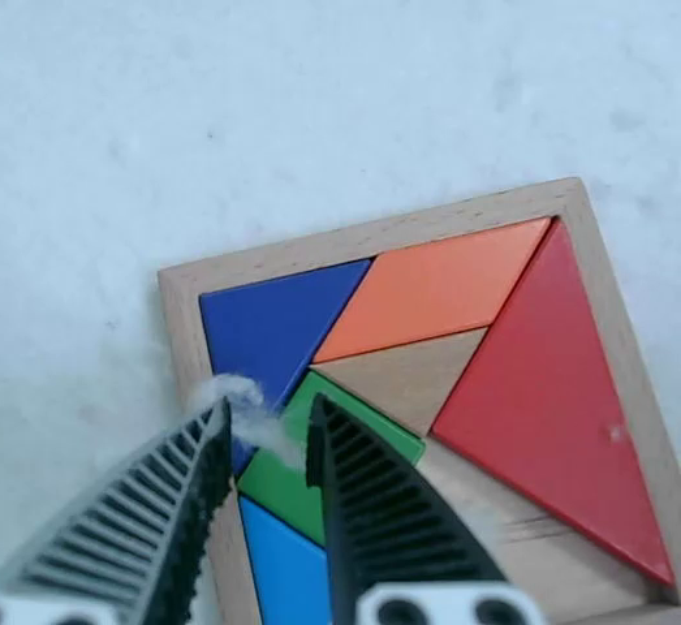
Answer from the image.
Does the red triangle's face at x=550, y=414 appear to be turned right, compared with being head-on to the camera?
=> Yes.
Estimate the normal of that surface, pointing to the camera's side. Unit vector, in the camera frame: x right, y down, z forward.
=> [0.17, -0.12, -0.98]
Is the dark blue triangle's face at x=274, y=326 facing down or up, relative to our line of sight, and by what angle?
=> 7 deg up.
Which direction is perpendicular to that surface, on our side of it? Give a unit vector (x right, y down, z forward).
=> [0.10, -0.14, -0.99]
